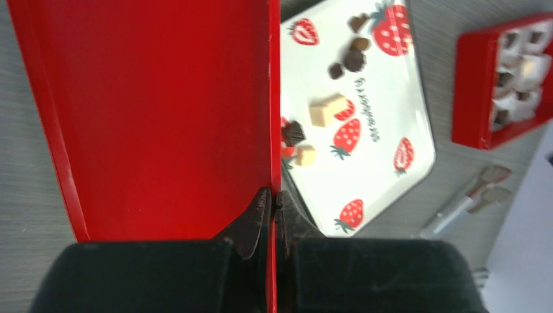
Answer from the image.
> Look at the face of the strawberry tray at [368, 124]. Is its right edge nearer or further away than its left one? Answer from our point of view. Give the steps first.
Normal (right, down, forward): x=0.41, y=0.29, z=-0.86
Result: Further away
